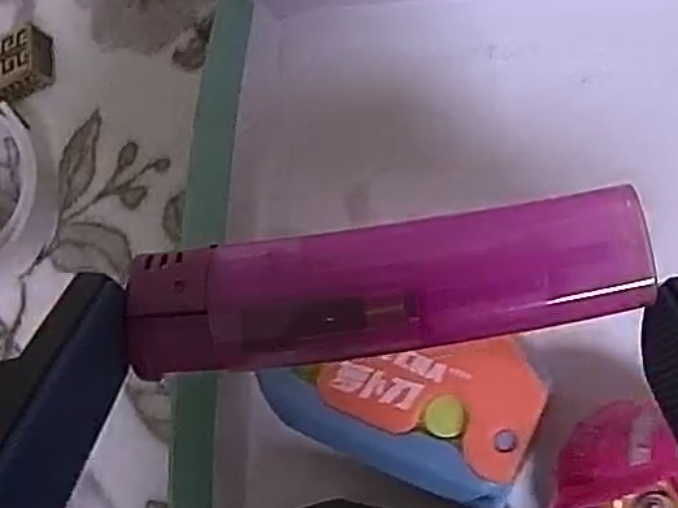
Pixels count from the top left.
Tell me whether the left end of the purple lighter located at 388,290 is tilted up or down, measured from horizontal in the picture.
Down.

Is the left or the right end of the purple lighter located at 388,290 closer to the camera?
Right.

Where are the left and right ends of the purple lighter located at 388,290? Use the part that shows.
124,322 and 650,242

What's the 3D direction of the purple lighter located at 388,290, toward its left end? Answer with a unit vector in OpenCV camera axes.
x=-0.97, y=0.15, z=0.18

